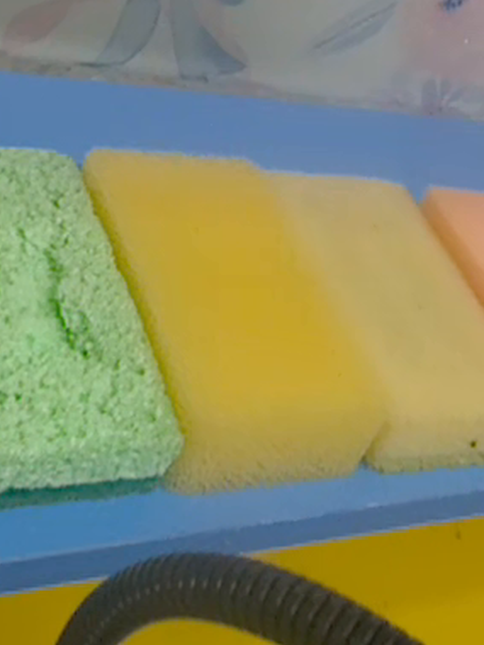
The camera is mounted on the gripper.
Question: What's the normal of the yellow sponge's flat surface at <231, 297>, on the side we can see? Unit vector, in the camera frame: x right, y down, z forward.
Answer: [0.36, -0.69, -0.63]

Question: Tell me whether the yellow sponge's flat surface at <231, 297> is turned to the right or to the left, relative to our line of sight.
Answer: right

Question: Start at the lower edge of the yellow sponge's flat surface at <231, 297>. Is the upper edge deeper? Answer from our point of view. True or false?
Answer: true

